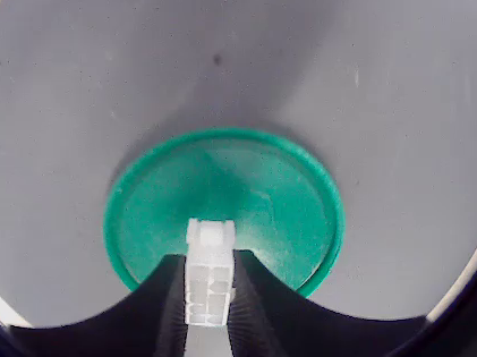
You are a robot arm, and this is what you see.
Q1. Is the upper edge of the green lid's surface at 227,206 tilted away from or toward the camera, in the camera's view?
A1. toward

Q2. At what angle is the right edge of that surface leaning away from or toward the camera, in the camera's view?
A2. 2 degrees away

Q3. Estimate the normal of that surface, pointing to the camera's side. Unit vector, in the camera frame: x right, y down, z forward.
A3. x=0.06, y=0.20, z=-0.98

